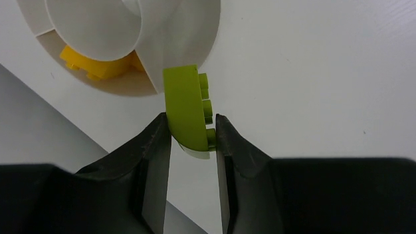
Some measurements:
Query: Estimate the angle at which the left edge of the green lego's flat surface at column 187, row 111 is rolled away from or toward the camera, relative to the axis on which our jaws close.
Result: 3° away.
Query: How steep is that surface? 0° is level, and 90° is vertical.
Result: 38°.
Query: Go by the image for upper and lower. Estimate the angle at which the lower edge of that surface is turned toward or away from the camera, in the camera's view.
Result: 2° toward.
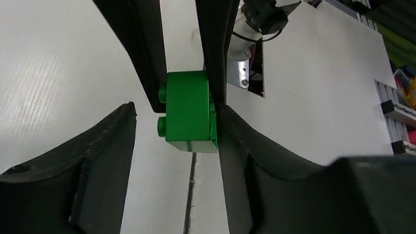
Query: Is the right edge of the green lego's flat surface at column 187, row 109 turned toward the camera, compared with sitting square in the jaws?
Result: Yes.
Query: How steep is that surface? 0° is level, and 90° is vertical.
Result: 42°.
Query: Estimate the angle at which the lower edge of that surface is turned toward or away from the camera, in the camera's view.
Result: 12° toward.
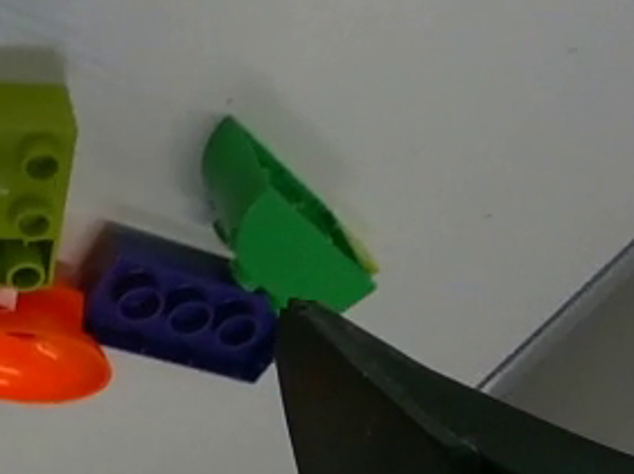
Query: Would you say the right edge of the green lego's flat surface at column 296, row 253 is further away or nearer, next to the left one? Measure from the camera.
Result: Further away.
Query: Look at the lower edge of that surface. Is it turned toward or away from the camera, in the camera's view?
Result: Away.
